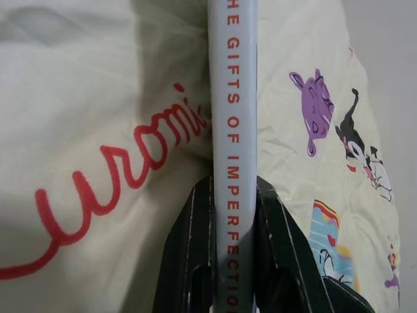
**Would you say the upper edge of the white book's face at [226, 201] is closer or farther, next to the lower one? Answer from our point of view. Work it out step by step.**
Normal (right, down, forward): [-0.12, 0.12, -0.99]
Result: Closer.

